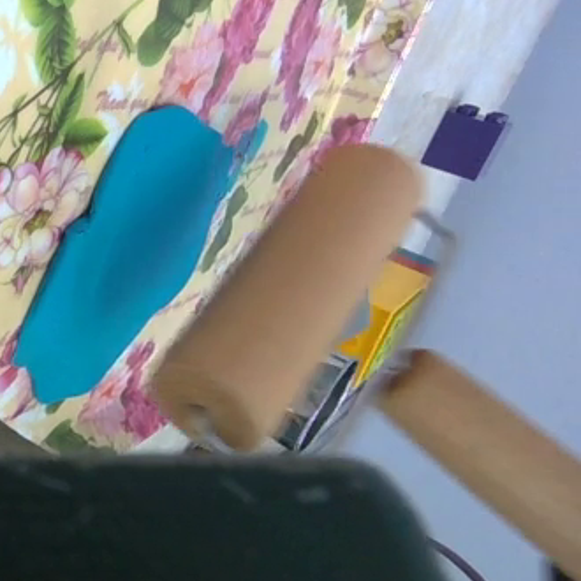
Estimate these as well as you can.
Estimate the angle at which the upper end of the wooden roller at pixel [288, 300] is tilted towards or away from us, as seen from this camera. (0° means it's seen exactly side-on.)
away from us by 38 deg
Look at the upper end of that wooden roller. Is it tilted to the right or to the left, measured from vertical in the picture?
to the right
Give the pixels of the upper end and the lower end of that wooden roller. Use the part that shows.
[393, 152] and [191, 436]
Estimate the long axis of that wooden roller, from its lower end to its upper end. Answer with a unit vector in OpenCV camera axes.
x=0.43, y=-0.67, z=0.61
